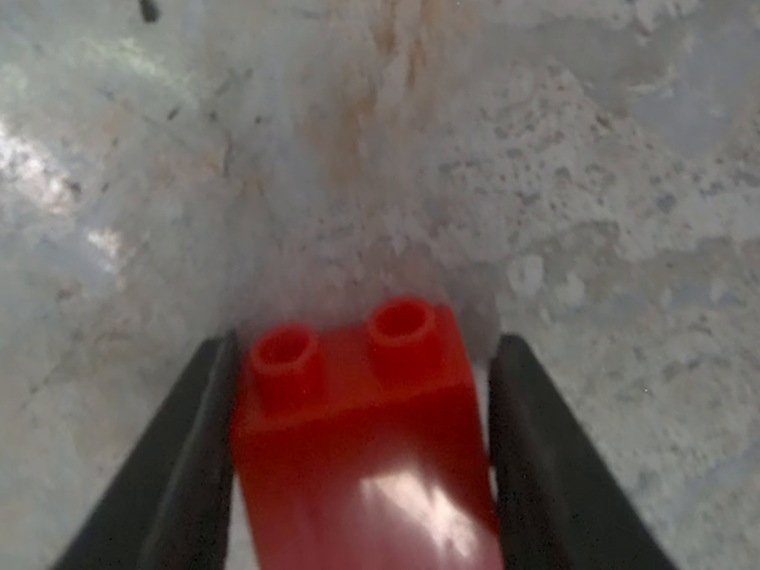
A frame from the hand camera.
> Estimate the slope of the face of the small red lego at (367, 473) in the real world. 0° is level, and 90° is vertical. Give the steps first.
Normal (right, down, forward): [0.05, 0.47, -0.88]
Up: [0.10, 0.52, -0.84]
Result: 5°
